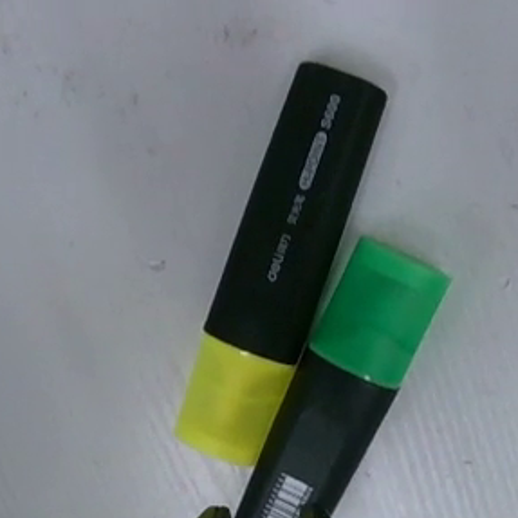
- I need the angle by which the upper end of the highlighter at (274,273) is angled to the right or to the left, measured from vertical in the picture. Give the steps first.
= Ends: upper (344,72); lower (211,455)
Result: 19° to the right
